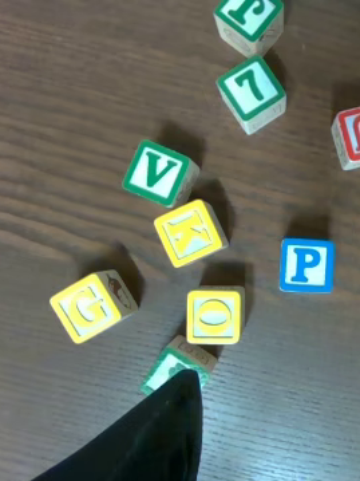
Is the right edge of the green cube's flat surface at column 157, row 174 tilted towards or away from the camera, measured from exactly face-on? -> Towards the camera
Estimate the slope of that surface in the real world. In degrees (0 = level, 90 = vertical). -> 1 degree
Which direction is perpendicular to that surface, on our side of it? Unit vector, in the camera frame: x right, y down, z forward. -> (-0.23, -0.01, -0.97)
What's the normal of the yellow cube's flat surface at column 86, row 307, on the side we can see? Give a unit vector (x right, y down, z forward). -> (-0.21, 0.00, -0.98)
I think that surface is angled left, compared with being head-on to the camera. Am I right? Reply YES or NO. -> YES
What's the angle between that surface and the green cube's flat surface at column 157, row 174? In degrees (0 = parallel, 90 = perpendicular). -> 1 degree
